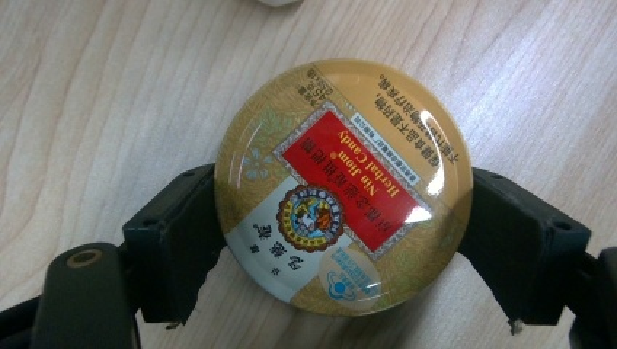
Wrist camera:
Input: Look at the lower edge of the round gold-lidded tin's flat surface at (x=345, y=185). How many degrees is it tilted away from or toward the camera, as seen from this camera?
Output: 2 degrees away
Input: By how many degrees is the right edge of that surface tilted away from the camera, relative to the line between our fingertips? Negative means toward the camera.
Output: -1
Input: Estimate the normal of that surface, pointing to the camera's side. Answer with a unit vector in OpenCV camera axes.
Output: [-0.02, 0.00, -1.00]
